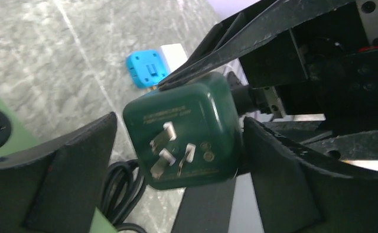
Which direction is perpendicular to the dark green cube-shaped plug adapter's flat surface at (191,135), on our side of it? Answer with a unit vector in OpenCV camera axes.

[-0.21, 0.28, -0.94]

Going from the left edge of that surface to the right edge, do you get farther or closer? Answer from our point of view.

Closer

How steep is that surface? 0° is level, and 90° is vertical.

69 degrees

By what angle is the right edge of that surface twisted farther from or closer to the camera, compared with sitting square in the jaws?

Closer by 12 degrees

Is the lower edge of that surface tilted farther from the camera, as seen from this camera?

Yes

